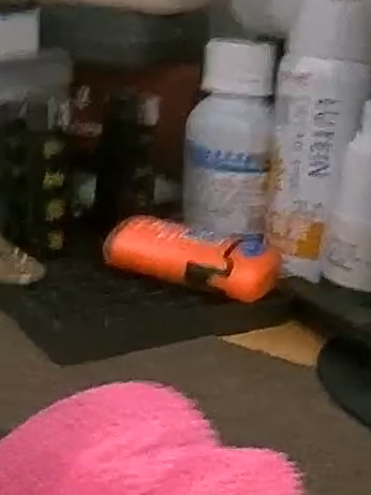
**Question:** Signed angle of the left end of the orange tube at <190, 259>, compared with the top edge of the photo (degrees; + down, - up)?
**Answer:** -17

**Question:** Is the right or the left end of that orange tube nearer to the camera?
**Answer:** Right.

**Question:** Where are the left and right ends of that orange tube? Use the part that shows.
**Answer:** <104, 234> and <275, 287>

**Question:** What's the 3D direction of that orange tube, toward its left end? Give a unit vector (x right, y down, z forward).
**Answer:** (-0.89, -0.27, 0.36)

